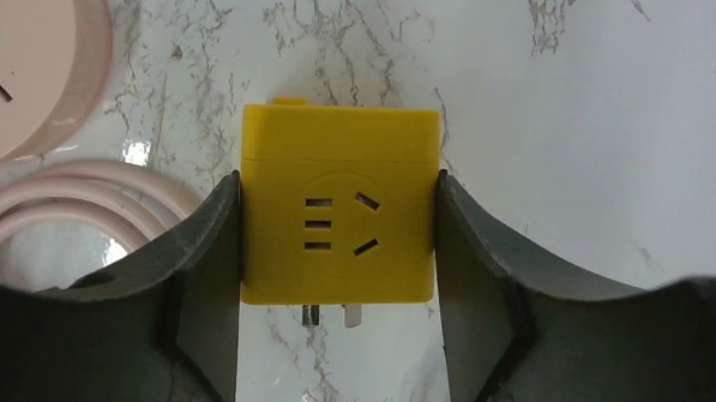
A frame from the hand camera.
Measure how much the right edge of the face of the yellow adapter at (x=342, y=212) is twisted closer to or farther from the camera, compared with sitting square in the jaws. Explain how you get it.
Normal (right, down, forward): [0.13, 0.15, -0.98]
Line between the fingertips: [1.00, -0.01, 0.02]
Result: 6 degrees farther

